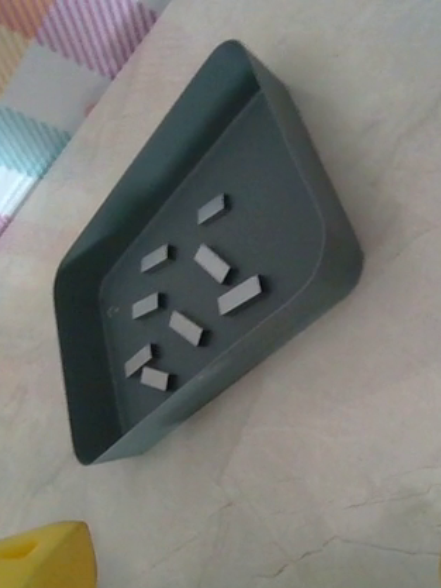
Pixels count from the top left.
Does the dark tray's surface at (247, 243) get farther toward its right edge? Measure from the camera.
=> No.
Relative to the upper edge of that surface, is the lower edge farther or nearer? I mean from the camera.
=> Nearer.
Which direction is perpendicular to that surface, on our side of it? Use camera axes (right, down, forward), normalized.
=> (-0.76, -0.18, -0.62)
